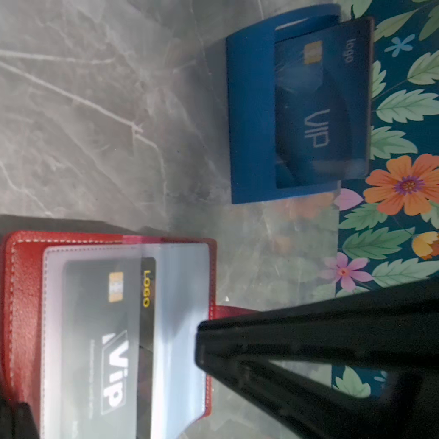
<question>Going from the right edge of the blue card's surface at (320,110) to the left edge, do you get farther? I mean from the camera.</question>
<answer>no</answer>
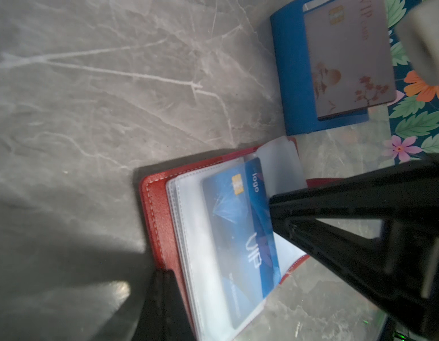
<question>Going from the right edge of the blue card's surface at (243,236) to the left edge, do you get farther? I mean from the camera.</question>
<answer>no</answer>
